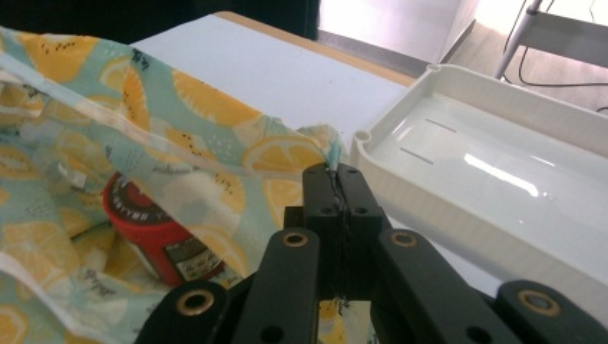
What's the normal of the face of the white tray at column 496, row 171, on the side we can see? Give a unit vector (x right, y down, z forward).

[0.03, -0.67, -0.74]

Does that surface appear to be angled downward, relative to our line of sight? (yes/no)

No.

